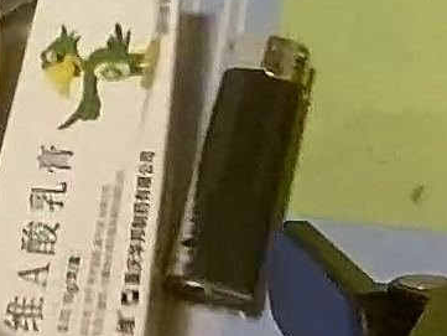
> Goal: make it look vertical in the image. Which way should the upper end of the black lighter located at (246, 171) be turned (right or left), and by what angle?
Turn it 14 degrees left
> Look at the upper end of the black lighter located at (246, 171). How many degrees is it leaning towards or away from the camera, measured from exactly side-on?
36 degrees away
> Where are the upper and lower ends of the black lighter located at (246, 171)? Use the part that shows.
(277, 36) and (212, 305)
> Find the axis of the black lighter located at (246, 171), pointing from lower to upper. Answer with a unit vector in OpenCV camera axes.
x=0.20, y=-0.80, z=0.57
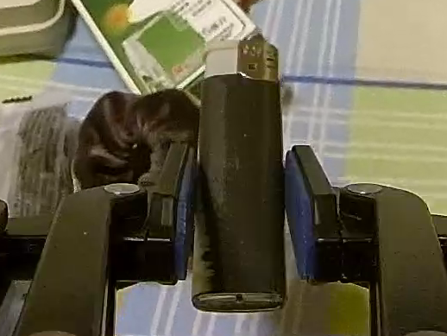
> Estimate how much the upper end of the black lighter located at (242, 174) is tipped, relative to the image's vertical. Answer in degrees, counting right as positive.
0
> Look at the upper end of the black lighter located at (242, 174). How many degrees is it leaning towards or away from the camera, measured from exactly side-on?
18 degrees away
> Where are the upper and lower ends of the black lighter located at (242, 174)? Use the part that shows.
(242, 36) and (241, 312)
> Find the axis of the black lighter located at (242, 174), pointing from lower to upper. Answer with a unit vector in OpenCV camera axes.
x=0.02, y=-0.95, z=0.31
